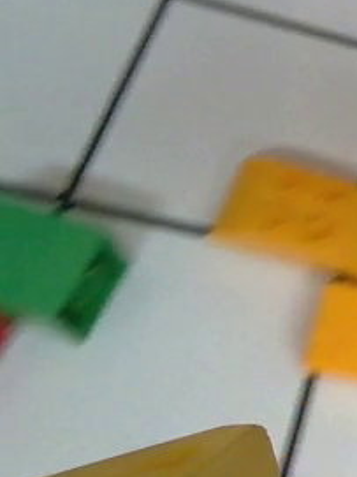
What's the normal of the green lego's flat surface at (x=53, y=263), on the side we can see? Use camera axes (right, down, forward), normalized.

x=-0.18, y=-0.34, z=-0.92

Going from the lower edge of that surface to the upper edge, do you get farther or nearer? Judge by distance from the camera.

farther

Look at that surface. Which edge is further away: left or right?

the left edge

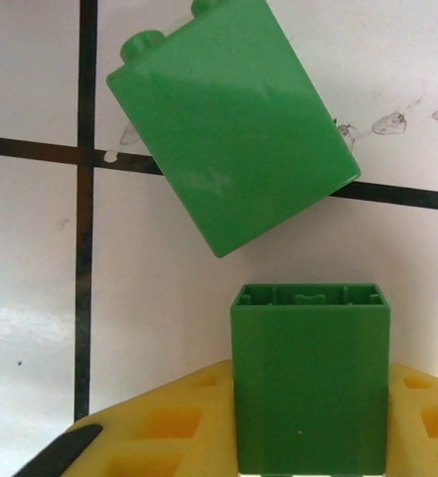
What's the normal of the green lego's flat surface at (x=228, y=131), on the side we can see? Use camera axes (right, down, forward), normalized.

x=-0.22, y=0.12, z=-0.97

